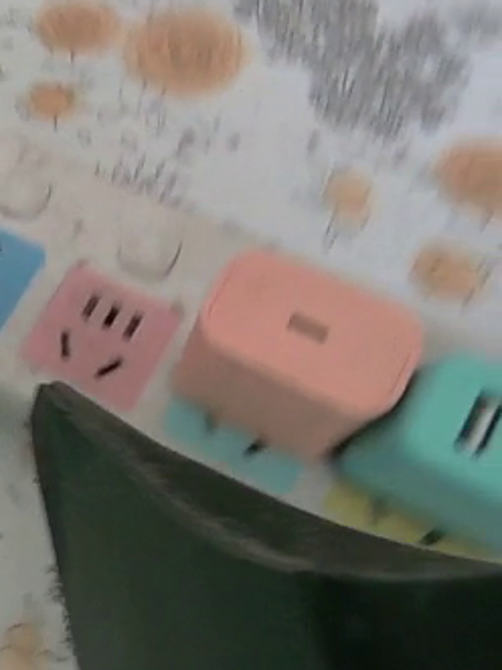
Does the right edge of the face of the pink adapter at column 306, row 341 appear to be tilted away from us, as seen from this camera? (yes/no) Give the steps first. Normal (right, down, forward): [0.22, -0.37, -0.90]
Result: Yes
